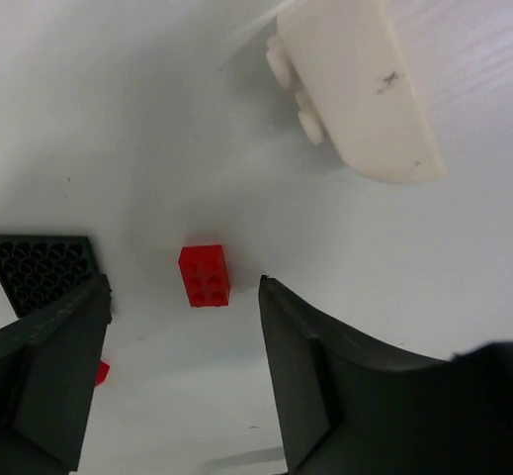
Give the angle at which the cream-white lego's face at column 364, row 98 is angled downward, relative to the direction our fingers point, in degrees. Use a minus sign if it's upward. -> -14
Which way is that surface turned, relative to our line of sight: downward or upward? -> Downward
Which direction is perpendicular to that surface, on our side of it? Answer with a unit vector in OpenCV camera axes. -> [-0.04, 0.58, -0.82]
